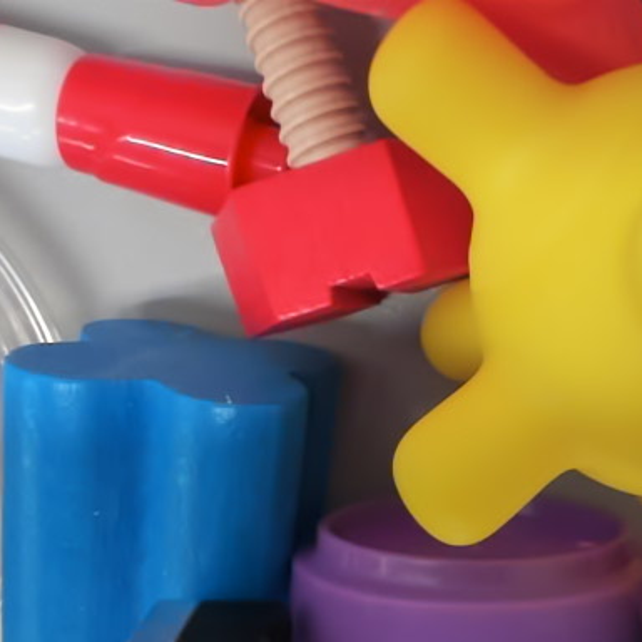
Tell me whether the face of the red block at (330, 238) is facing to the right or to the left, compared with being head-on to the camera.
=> To the left.
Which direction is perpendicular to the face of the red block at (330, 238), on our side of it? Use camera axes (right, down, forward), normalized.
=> [-0.32, 0.03, -0.95]
